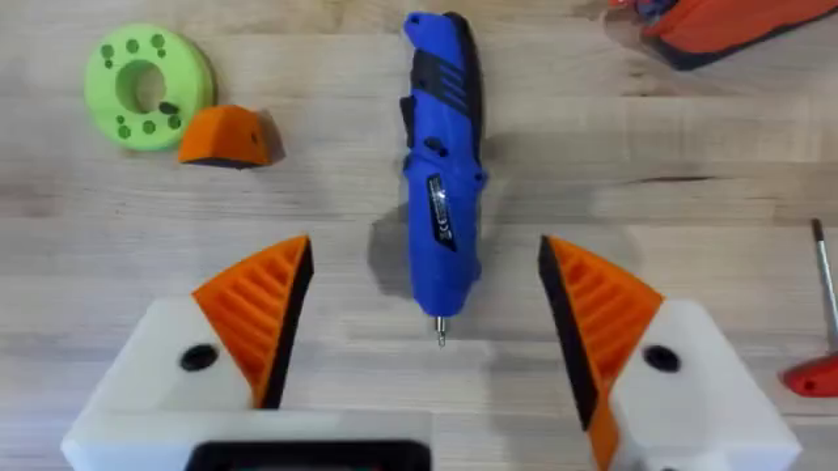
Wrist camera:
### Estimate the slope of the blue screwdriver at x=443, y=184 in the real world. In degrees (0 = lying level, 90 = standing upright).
3 deg

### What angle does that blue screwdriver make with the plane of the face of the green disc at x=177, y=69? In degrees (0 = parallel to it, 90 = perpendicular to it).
3 deg

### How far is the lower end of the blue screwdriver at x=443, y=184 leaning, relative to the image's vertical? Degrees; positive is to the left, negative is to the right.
0

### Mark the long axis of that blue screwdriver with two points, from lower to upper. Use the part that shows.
x=442, y=346 and x=445, y=13

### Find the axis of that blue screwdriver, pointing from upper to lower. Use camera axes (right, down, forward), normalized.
x=-0.01, y=1.00, z=0.05

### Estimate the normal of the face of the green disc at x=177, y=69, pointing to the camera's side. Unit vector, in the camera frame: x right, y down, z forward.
x=-0.09, y=0.11, z=-0.99

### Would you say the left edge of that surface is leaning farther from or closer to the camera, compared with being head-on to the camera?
Farther

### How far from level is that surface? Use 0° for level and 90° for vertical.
1 deg

